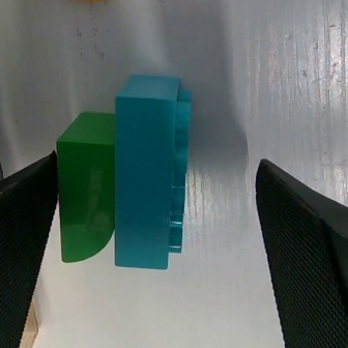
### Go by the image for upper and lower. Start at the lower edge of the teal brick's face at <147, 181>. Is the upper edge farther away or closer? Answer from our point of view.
closer

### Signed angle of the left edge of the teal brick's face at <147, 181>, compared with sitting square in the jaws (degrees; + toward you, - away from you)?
0

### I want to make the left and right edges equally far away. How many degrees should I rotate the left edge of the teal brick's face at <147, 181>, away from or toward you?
turn it 5 degrees toward me

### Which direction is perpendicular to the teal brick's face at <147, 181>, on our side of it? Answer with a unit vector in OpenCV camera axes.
[-0.01, 0.45, -0.89]

